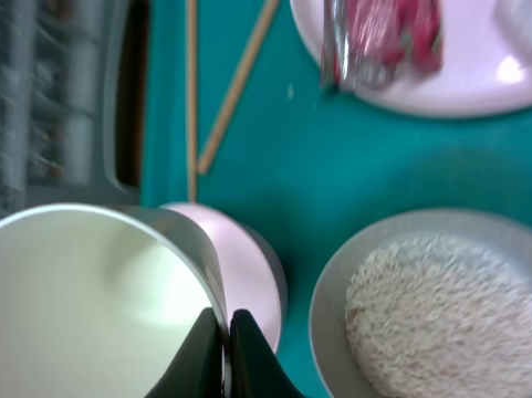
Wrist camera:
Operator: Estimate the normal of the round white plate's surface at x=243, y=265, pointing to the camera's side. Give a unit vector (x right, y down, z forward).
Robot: (-0.51, 0.16, -0.85)
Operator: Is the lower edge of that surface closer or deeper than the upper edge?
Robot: Deeper.
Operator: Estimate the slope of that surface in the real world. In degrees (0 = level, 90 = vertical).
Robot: 13°.
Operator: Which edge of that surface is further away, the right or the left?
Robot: Left.
